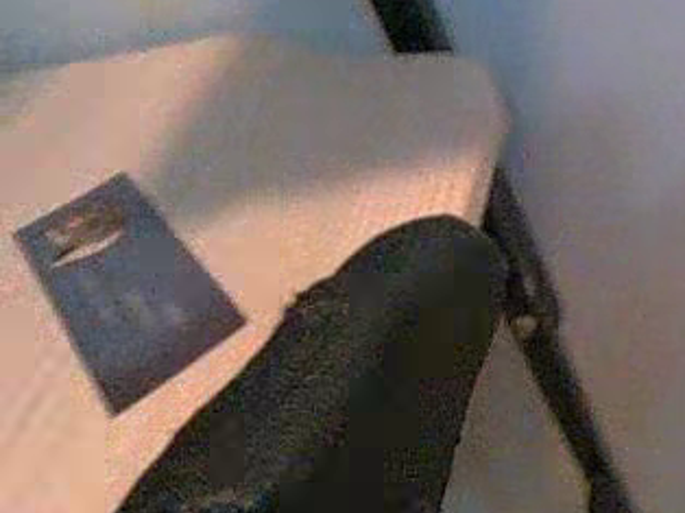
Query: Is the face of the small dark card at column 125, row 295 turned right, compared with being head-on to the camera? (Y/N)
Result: N
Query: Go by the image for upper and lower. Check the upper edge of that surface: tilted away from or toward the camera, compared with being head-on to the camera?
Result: away
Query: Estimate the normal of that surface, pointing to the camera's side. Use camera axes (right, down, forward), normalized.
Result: (-0.37, -0.71, -0.60)
